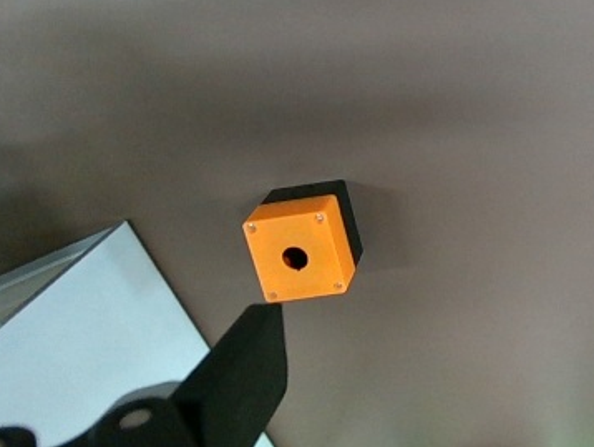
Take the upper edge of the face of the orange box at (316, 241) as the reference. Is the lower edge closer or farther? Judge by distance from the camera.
farther
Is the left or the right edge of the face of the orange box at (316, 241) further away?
the left edge
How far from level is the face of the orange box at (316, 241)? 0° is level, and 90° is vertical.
2 deg
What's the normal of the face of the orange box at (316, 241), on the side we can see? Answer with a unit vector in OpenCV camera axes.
x=-0.29, y=0.45, z=-0.84
